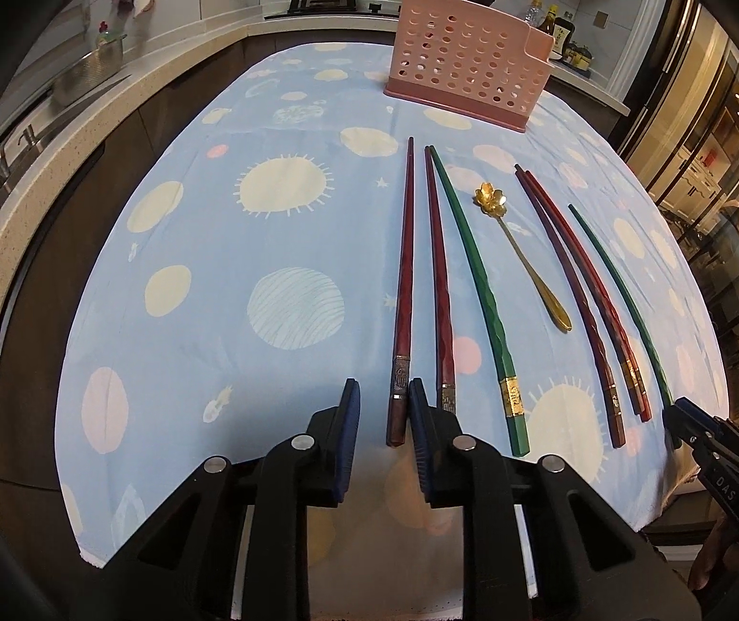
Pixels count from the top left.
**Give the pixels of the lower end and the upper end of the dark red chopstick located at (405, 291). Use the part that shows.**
(395, 446) and (410, 137)

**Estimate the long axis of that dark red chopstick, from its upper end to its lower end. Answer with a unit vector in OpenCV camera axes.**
x=-0.10, y=0.87, z=-0.47

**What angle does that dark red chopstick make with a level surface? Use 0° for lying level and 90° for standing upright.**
0 deg.

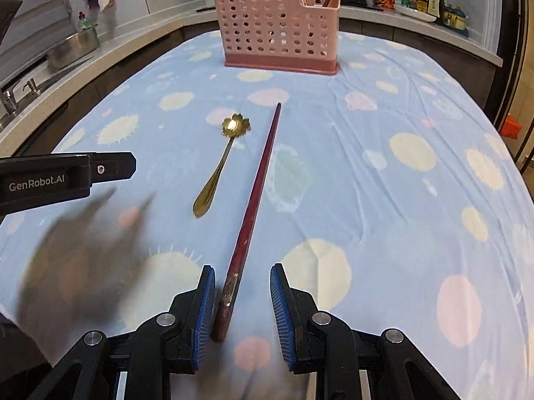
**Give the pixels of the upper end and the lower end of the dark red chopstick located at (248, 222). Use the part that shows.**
(279, 103) and (215, 341)

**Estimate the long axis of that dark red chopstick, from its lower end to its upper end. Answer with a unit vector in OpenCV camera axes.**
x=0.17, y=-0.75, z=0.63

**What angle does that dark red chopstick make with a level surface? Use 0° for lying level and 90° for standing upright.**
1 deg.

